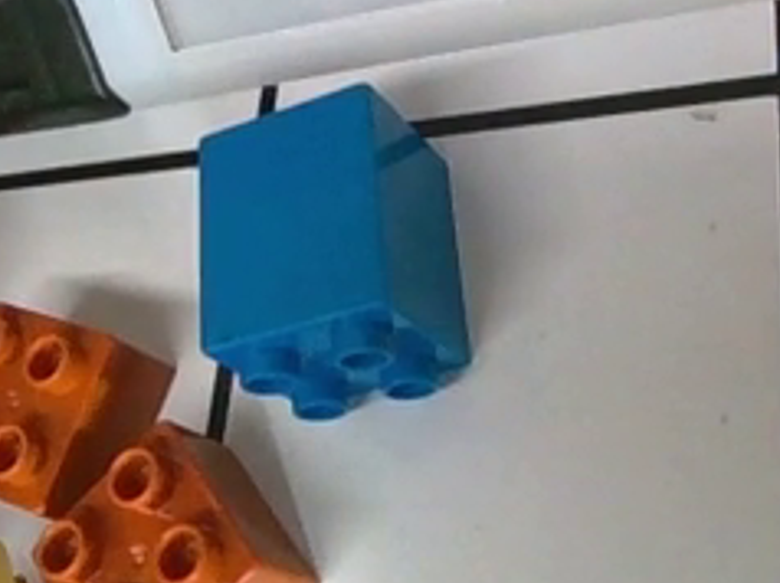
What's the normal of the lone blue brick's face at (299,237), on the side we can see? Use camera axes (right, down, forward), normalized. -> x=-0.43, y=-0.33, z=-0.84
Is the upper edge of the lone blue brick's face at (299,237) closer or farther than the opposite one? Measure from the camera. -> Farther
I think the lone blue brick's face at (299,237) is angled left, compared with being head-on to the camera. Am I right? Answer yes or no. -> Yes
